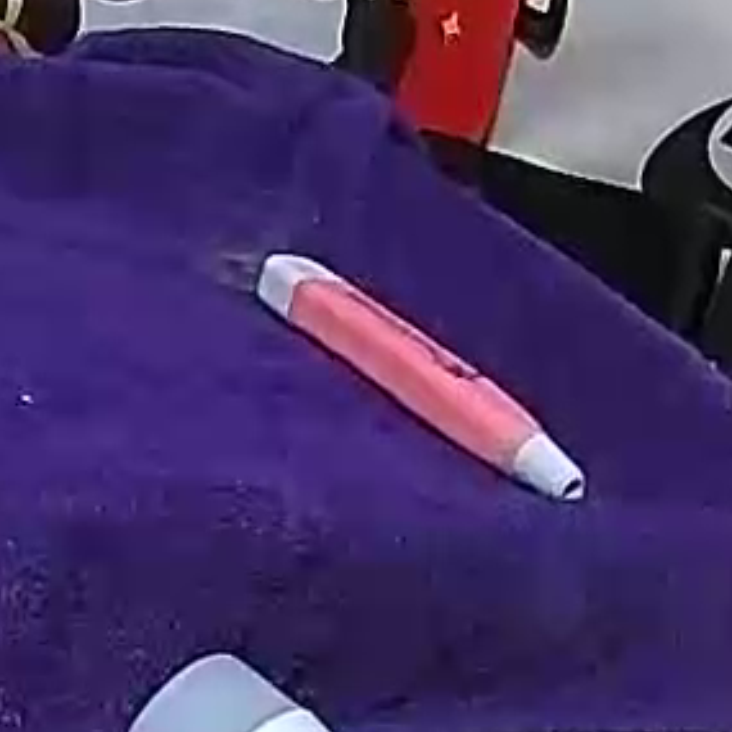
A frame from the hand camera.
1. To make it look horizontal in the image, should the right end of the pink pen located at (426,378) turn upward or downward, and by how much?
turn it up by 36°
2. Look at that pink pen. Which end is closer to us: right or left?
right
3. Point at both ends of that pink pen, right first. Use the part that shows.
(582,497) and (263,268)
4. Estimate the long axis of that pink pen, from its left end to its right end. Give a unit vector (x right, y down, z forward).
(0.67, 0.45, -0.59)
